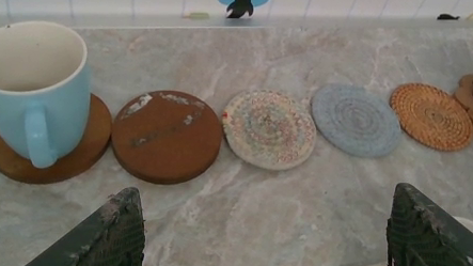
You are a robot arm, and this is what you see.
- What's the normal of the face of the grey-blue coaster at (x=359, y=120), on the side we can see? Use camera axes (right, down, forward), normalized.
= [0.14, -0.60, -0.79]
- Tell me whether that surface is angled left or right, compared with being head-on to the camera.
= Right
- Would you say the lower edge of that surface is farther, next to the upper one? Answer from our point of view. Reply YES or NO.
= NO
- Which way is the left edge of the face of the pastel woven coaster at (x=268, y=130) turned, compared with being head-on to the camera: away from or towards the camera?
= Towards
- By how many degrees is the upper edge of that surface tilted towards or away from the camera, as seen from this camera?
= 38 degrees away
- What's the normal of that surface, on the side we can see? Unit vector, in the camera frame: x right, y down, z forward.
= [0.16, -0.60, -0.78]
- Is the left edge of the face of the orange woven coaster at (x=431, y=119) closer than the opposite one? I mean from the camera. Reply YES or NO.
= YES
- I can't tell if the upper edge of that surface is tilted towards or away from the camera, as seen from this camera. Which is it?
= Away
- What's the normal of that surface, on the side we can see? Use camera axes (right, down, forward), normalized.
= [0.15, -0.60, -0.79]
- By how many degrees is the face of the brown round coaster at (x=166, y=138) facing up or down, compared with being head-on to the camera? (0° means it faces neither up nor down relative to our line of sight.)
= 36 degrees up
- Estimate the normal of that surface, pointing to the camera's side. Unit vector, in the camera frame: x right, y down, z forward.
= [0.16, -0.60, -0.78]
